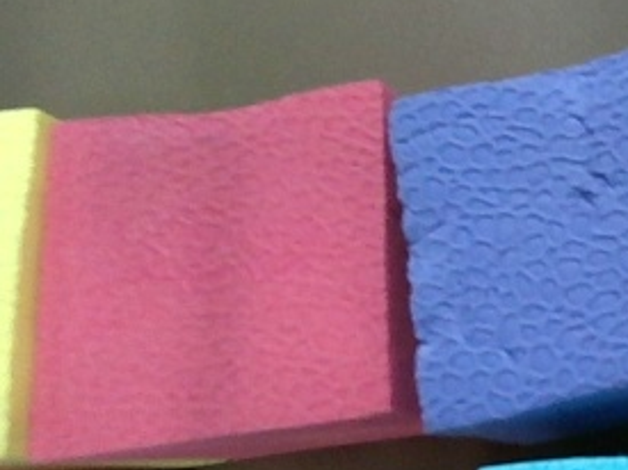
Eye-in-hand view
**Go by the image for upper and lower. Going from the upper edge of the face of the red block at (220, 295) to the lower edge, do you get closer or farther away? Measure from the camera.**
closer

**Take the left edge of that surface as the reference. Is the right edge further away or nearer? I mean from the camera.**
nearer

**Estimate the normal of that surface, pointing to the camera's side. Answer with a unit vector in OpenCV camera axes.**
x=-0.46, y=-0.21, z=-0.86

